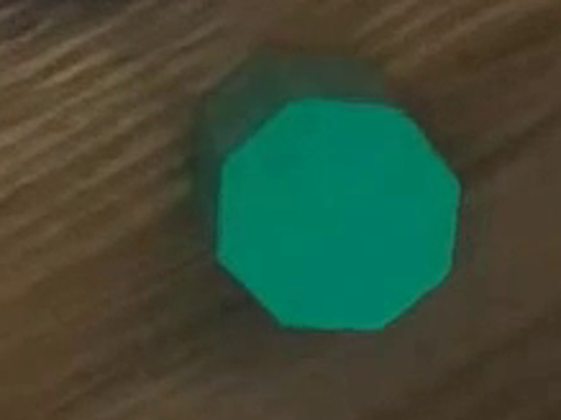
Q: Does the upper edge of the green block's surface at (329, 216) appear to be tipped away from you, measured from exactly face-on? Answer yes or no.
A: No.
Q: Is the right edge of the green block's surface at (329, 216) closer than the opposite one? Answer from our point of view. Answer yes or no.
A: No.
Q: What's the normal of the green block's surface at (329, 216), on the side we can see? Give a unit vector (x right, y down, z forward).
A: [0.16, 0.21, -0.97]
